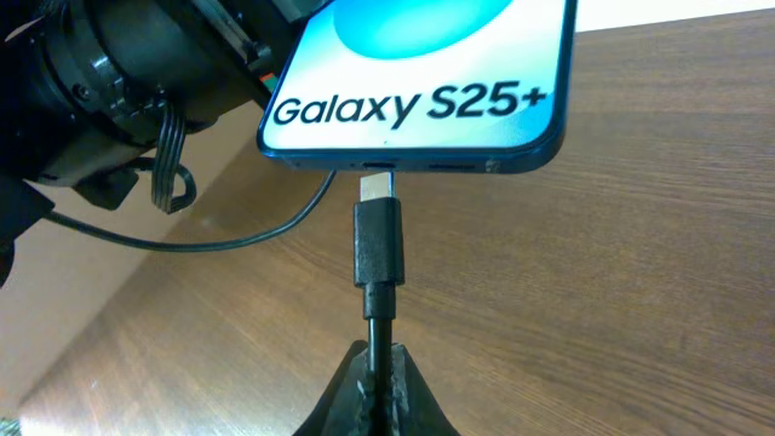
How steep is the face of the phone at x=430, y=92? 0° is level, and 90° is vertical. 17 degrees
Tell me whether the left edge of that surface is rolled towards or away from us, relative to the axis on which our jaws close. away from us
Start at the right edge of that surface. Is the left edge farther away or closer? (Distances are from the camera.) farther away
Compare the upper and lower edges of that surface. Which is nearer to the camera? the lower edge
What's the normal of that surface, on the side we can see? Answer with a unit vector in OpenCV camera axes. (-0.37, -0.38, -0.85)
